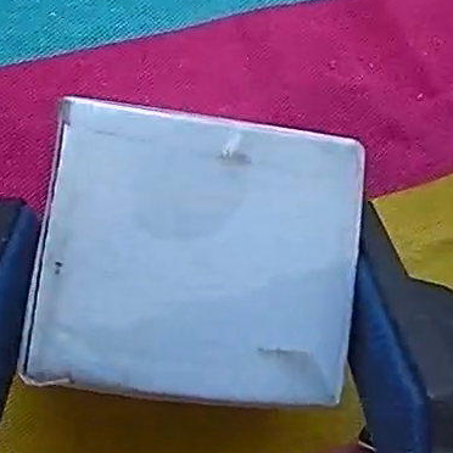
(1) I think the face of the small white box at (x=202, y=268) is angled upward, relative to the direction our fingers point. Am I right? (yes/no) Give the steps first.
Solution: Normal (right, down, forward): [0.20, -0.11, -0.97]
Fingers: [-0.07, -0.51, 0.85]
Result: Yes
